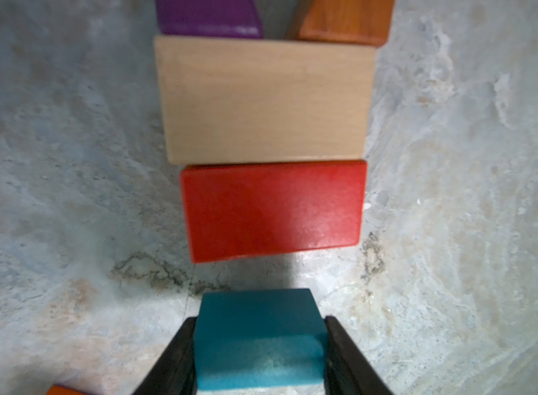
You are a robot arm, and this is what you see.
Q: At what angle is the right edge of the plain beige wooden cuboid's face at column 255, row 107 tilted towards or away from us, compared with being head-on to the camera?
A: away by 6 degrees
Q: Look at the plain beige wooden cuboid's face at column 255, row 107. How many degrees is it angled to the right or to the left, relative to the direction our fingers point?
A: right by 7 degrees
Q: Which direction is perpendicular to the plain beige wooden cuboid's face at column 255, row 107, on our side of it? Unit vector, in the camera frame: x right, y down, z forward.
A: [0.17, 0.31, -0.94]
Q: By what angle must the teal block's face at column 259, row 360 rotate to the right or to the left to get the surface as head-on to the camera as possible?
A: turn it left by 7 degrees
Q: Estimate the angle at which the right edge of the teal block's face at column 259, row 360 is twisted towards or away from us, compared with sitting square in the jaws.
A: away by 5 degrees
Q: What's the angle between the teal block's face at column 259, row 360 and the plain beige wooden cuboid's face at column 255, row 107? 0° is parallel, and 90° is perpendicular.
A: 13 degrees
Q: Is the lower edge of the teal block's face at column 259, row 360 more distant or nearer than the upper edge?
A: more distant
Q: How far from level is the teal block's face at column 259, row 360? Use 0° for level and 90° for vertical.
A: 13 degrees
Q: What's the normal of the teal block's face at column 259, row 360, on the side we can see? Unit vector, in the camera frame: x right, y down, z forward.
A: [0.13, 0.09, -0.99]
